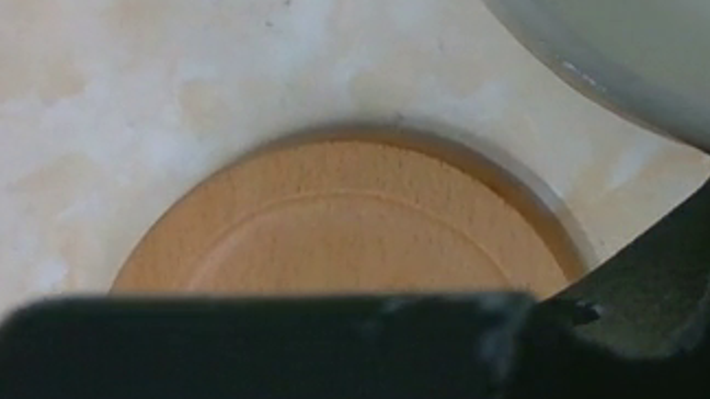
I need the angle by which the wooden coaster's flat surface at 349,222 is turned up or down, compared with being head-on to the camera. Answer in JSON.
{"direction": "down", "degrees": 16}
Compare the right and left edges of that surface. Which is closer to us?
Right.
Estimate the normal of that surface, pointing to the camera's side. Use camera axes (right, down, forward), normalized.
x=-0.42, y=0.24, z=-0.88
